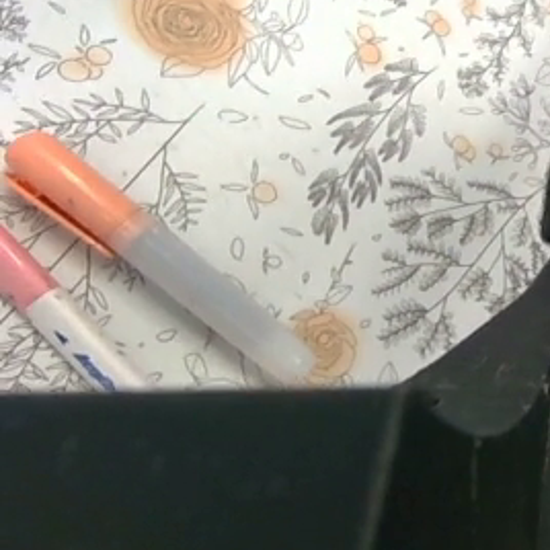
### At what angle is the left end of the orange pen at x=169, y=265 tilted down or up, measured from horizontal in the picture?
Up by 37°

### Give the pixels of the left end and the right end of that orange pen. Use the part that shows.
x=8, y=145 and x=311, y=371

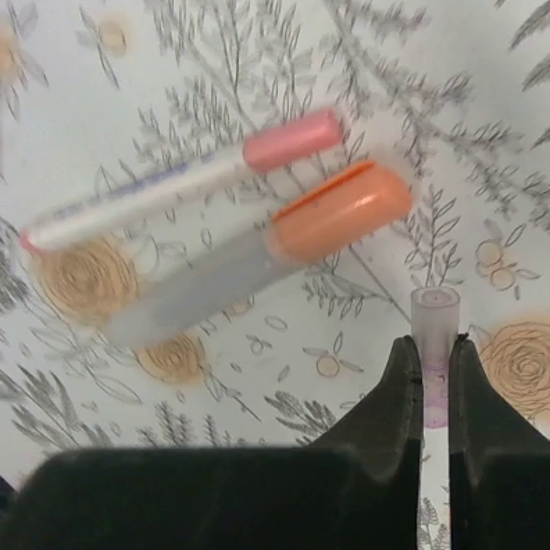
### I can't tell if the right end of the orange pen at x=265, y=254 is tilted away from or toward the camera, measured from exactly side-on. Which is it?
Toward the camera

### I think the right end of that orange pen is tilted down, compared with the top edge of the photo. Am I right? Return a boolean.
False

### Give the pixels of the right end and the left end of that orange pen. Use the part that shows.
x=401, y=175 and x=111, y=344

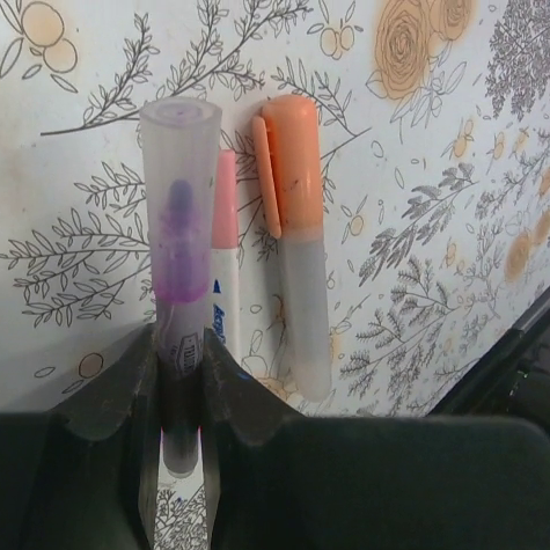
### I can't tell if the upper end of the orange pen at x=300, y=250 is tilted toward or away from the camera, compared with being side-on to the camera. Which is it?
Toward the camera

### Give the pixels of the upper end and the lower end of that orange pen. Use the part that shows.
x=283, y=95 and x=316, y=401

